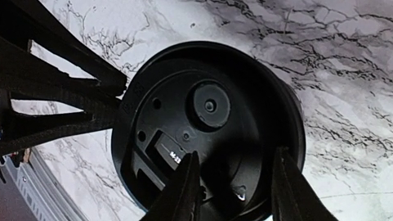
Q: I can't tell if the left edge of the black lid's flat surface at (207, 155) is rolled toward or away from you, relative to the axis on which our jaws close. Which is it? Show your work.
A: Normal (right, down, forward): (-0.50, 0.06, -0.86)
Line between the fingertips: (0.99, 0.01, -0.13)
Result: Away from me
